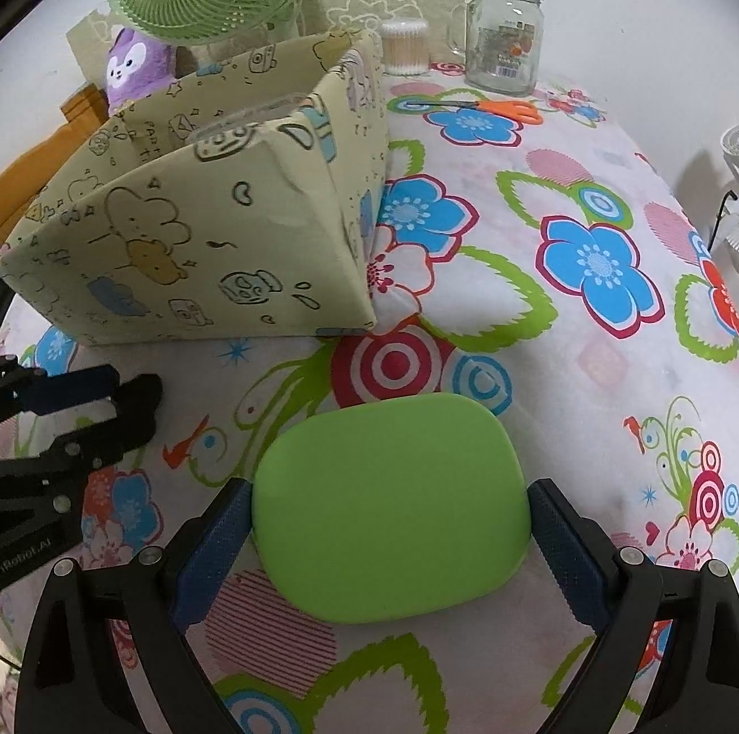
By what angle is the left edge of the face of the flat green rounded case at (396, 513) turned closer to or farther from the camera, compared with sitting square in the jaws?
1° farther from the camera.
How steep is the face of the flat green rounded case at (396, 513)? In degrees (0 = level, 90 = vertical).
5°.
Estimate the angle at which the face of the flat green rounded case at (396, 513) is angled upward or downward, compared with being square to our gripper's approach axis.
40° upward.
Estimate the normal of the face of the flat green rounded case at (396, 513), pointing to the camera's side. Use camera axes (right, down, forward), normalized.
(-0.07, -0.47, -0.88)
